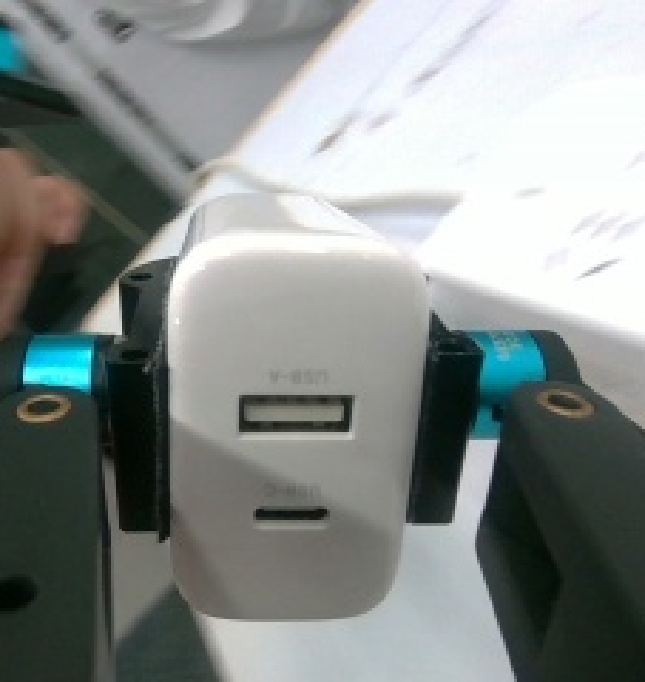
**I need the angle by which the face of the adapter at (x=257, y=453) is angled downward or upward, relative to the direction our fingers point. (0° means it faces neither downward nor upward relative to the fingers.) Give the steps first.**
Normal (right, down, forward): x=0.14, y=0.31, z=-0.94
Fingers: x=-0.16, y=-0.31, z=0.94
Result: 0 degrees.

